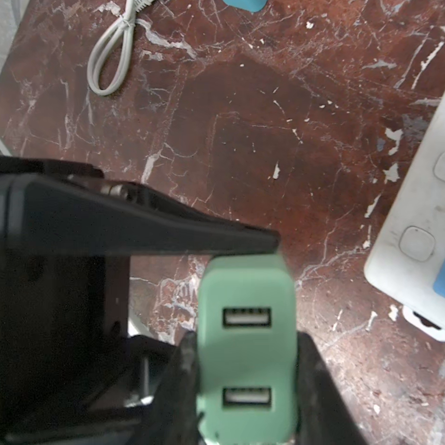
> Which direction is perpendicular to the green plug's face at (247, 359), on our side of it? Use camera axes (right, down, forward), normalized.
(-0.05, 0.08, -1.00)
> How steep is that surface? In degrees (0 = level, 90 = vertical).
31 deg
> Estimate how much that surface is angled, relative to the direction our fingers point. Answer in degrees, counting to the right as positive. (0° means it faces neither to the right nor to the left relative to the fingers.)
0
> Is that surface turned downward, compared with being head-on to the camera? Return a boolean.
True
